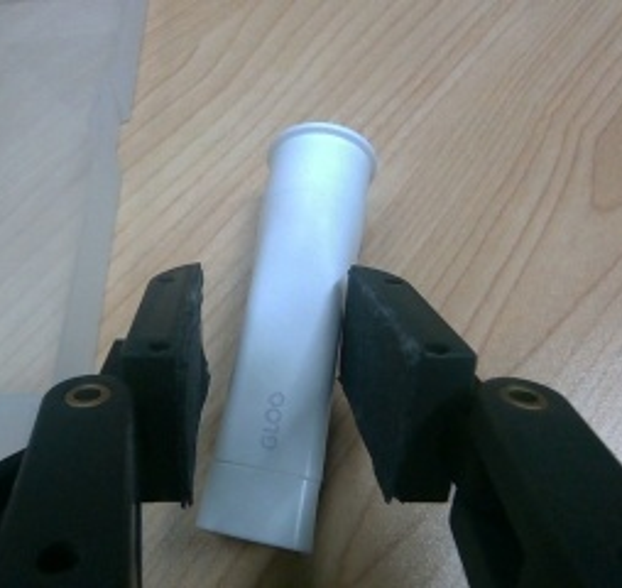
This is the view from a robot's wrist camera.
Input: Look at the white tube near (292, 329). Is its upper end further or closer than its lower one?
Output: Further.
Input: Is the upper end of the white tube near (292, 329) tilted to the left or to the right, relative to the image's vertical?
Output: Right.
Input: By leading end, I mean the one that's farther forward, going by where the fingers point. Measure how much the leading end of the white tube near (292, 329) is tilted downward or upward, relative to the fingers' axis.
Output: Up by 46 degrees.
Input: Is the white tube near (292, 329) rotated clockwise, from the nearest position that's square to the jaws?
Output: Yes.
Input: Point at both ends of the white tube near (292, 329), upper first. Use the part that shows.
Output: (329, 124) and (254, 540)
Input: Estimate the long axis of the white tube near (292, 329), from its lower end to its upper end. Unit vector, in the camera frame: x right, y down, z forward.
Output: x=0.14, y=-0.88, z=0.46
